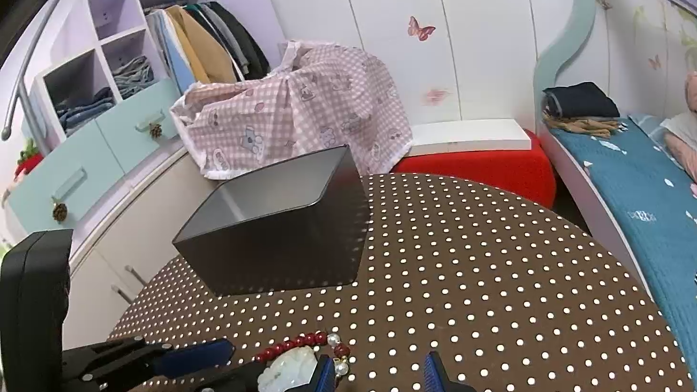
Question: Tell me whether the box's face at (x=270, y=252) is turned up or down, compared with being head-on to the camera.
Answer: down

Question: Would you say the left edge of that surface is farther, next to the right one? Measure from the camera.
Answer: yes

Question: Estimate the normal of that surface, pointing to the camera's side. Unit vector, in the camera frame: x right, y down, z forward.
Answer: [-0.18, 0.53, -0.83]

